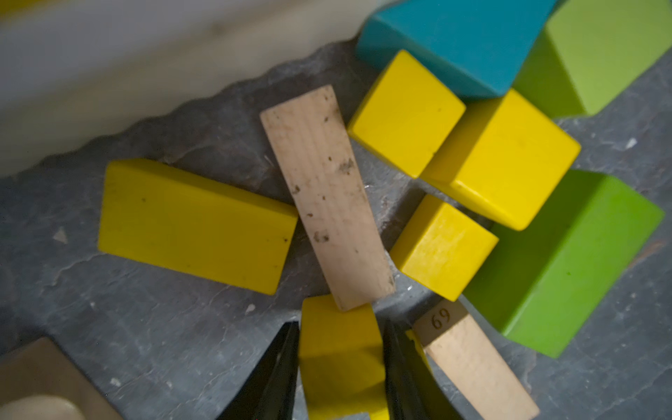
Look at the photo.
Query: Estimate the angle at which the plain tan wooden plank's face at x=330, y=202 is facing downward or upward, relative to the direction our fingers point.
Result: 12 deg upward
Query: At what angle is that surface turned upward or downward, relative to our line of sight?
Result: 15 deg downward
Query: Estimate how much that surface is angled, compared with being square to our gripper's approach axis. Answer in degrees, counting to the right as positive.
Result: 3
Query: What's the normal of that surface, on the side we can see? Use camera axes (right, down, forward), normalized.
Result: (0.04, 0.28, -0.96)
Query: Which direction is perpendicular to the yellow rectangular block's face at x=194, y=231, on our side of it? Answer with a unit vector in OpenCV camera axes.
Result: (0.07, 0.26, -0.96)
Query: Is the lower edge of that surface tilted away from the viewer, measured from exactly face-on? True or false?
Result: true
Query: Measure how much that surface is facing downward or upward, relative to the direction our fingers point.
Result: 13 deg upward
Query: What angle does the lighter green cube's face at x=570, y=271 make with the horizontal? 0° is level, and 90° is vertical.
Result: 2 deg
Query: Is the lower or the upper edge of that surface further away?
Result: the lower edge
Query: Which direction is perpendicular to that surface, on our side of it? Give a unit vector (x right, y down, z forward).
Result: (0.05, 0.27, -0.96)
